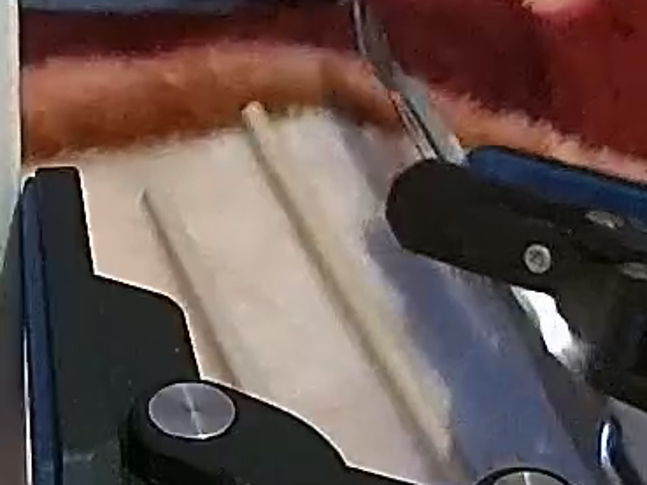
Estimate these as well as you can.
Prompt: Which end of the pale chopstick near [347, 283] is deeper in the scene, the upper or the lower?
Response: Upper

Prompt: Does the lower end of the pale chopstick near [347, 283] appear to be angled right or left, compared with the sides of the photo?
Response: Right

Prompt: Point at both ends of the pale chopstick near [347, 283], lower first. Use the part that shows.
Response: [451, 455] and [240, 110]

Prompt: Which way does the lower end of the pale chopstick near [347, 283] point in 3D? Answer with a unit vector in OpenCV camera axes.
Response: x=0.51, y=0.82, z=-0.25

